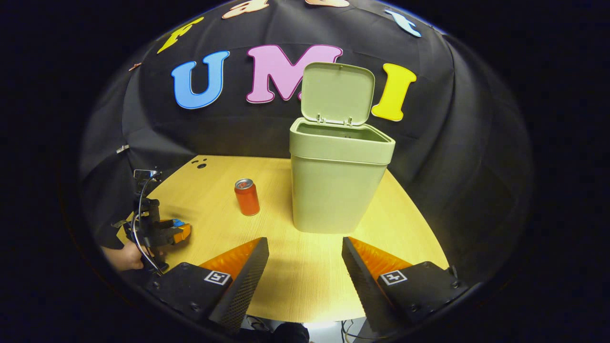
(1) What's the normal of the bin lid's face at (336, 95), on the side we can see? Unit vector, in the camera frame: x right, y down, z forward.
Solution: (-0.06, 0.58, -0.81)
